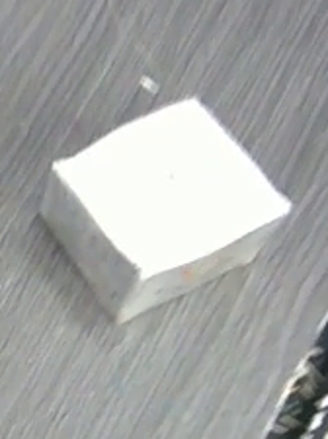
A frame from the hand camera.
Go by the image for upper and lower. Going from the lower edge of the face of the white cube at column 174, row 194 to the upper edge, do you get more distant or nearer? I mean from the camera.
More distant.
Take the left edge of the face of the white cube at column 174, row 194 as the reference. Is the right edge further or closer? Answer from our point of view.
Further.
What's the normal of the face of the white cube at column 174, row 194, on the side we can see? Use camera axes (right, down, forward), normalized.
[0.19, -0.38, -0.91]
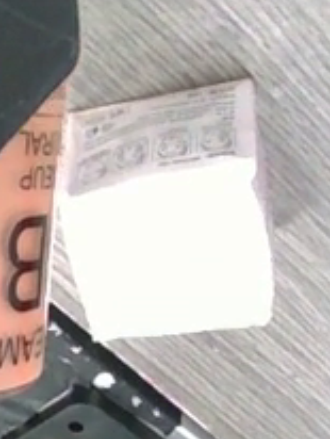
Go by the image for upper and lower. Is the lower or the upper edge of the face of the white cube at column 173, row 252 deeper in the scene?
Lower.
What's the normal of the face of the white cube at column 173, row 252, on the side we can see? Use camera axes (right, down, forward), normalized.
[-0.03, 0.55, -0.83]
